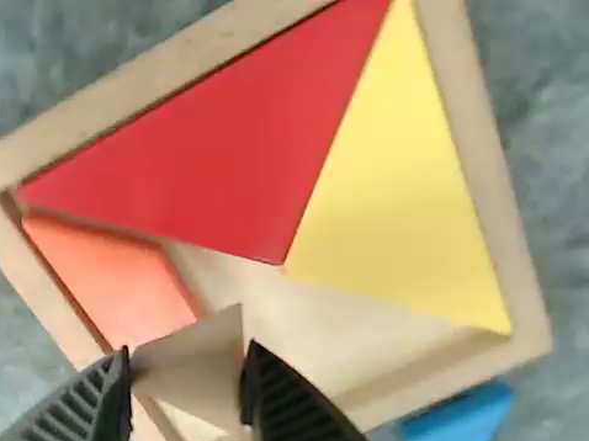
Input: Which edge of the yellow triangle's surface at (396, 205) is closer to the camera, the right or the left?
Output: left
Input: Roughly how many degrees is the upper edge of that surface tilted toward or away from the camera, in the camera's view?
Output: toward by 17°
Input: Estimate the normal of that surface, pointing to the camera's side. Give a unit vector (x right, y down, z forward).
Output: (0.25, 0.29, -0.92)
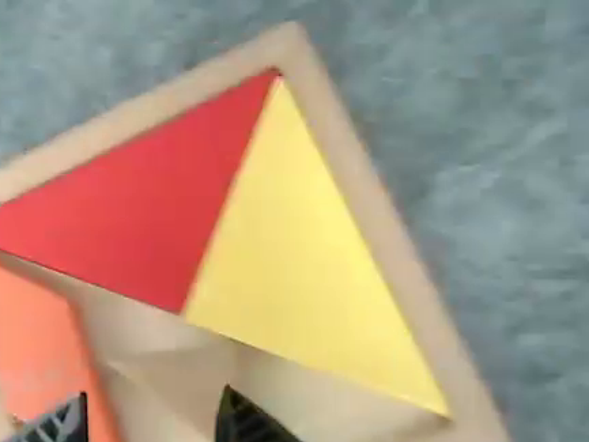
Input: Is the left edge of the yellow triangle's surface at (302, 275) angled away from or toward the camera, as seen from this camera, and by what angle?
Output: toward by 7°
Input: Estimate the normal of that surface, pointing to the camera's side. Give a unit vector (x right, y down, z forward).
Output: (0.10, -0.23, -0.97)
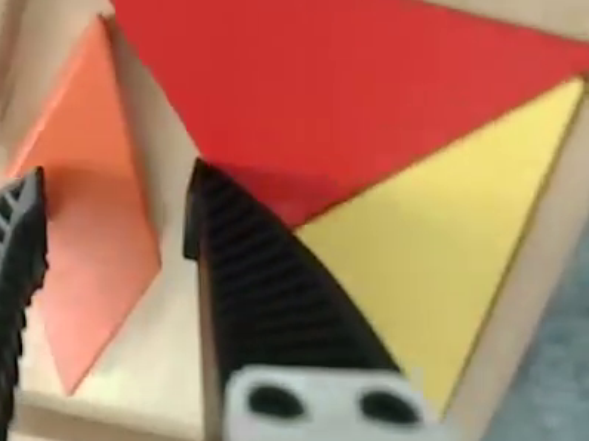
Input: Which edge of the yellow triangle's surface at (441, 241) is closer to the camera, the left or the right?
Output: left
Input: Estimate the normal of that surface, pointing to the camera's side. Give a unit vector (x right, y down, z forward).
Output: (0.26, 0.42, -0.87)
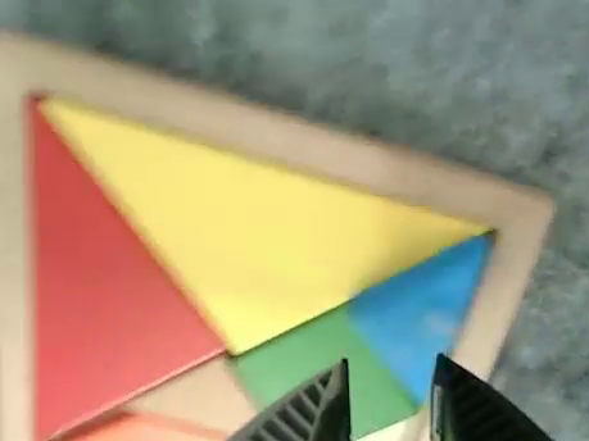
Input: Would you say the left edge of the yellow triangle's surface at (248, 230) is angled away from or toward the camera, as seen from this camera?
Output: away
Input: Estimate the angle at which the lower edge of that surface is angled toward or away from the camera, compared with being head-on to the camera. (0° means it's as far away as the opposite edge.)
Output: away by 18°
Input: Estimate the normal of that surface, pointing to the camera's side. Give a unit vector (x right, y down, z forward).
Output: (-0.23, 0.28, -0.93)
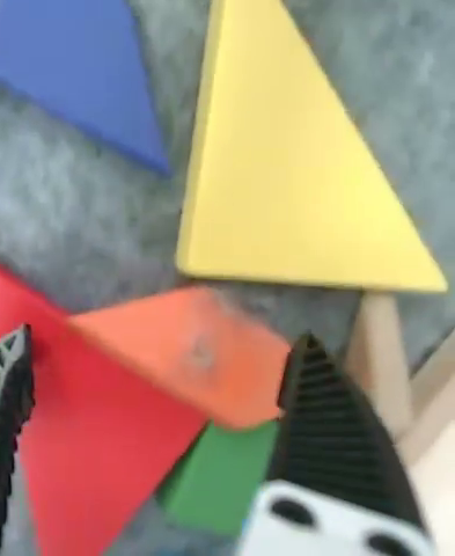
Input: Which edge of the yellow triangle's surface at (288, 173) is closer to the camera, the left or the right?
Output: left
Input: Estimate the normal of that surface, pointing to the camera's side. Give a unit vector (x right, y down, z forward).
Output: (0.42, 0.20, -0.89)
